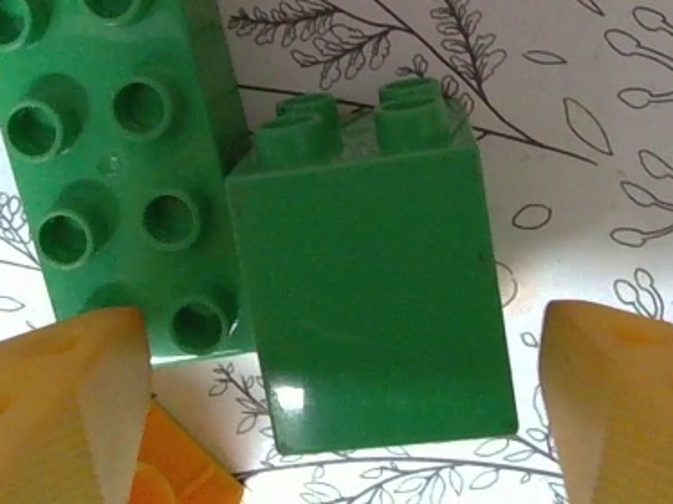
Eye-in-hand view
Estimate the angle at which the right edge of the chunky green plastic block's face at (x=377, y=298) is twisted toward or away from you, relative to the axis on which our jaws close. Toward by 8°.
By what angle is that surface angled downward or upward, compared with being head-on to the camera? Down by 27°.
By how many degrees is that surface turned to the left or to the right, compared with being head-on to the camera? Left by 5°.
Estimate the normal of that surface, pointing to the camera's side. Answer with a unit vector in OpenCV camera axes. (-0.13, 0.39, -0.91)
